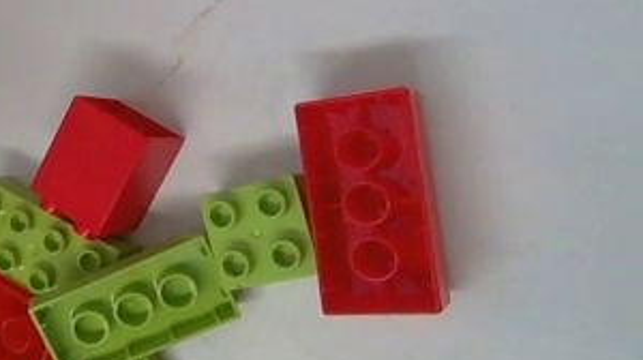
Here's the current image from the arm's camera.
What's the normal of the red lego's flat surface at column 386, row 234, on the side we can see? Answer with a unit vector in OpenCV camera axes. [-0.27, 0.01, -0.96]
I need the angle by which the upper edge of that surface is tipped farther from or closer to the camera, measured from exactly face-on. Closer by 4 degrees
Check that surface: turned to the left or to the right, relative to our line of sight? Left
